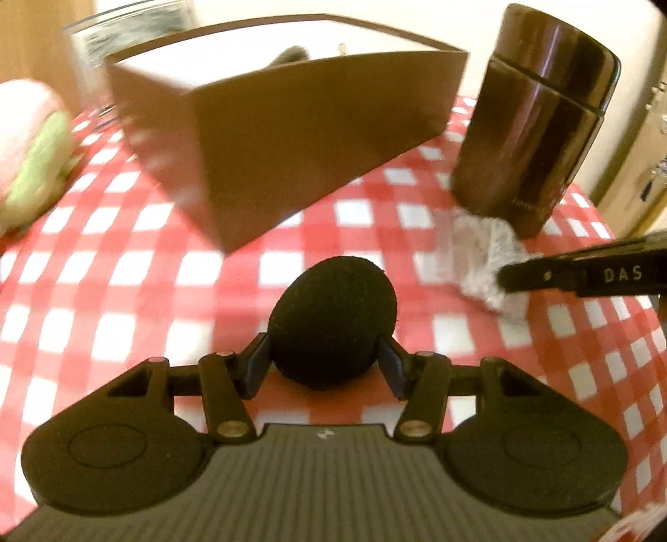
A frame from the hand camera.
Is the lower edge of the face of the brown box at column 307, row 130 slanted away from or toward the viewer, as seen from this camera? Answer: Away.
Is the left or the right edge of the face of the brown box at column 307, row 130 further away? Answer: Right.
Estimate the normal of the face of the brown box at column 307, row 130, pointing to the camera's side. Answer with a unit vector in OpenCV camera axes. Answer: x=0.72, y=0.60, z=-0.35
